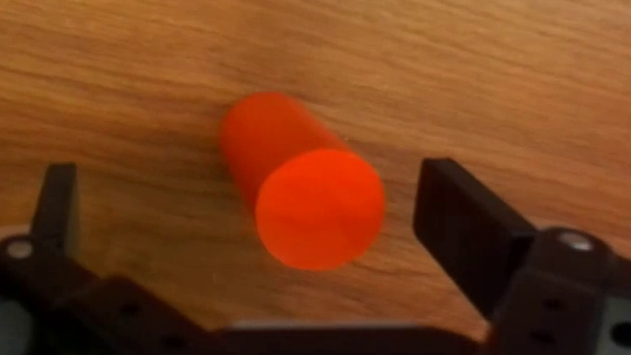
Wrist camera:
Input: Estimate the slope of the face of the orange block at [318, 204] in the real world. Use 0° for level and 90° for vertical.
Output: 2°.
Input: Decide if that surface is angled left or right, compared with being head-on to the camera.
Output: Right.
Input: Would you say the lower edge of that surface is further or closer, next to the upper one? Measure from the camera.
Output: Further.
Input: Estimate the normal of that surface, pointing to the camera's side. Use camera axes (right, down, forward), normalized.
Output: [0.22, 0.36, -0.91]
